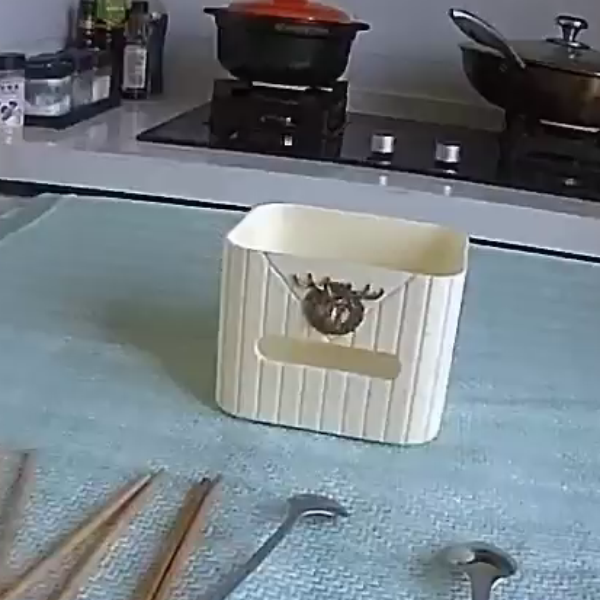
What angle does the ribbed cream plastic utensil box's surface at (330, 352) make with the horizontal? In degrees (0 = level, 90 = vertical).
90°.

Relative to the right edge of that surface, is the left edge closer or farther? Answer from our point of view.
Farther.

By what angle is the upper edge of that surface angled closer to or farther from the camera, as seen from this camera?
24° closer to the camera.

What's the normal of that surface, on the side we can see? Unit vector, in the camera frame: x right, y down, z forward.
[-0.20, 0.34, -0.92]

